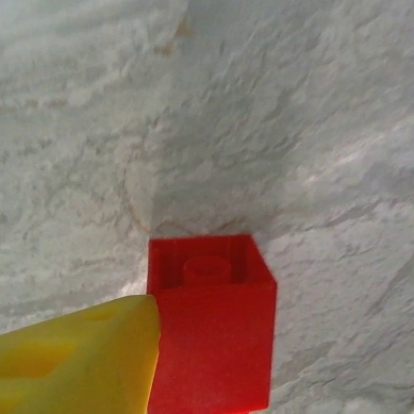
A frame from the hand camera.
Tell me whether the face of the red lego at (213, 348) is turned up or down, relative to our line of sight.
Down.
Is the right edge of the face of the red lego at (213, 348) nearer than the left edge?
No.
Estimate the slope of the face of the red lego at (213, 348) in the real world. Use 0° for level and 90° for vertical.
1°.
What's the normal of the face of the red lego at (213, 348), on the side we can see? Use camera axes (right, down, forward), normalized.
(0.11, 0.32, -0.94)
